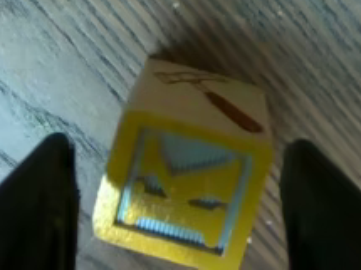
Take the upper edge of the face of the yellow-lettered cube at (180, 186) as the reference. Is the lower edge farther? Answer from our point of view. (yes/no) Yes.
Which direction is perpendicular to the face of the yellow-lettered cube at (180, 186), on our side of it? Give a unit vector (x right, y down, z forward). x=-0.05, y=0.38, z=-0.92
